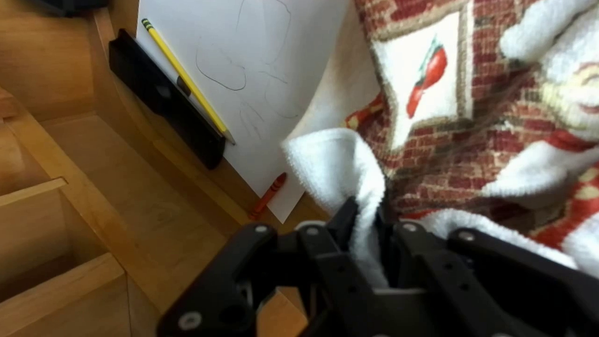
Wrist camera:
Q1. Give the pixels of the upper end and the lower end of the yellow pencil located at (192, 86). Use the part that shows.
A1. (143, 19) and (234, 144)

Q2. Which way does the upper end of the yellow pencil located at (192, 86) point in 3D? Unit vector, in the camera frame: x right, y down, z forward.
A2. [-0.59, -0.79, 0.14]

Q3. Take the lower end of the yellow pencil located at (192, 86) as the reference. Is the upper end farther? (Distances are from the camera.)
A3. Yes

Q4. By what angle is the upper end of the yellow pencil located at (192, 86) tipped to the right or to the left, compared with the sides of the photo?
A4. 36° left

